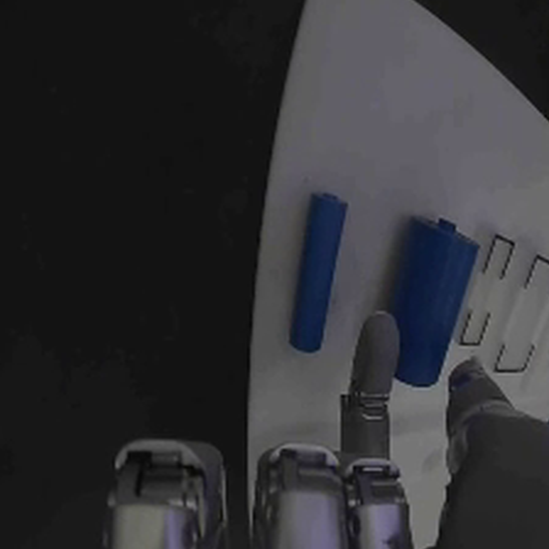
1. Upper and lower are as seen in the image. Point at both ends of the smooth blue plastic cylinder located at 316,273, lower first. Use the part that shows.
304,352 and 332,194
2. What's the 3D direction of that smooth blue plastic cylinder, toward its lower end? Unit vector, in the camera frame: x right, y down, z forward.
x=-0.16, y=0.97, z=0.19
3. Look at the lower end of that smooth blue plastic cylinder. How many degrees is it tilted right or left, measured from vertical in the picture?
Left by 10 degrees
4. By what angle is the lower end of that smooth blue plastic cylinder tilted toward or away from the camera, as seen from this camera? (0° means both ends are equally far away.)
Away from the camera by 10 degrees
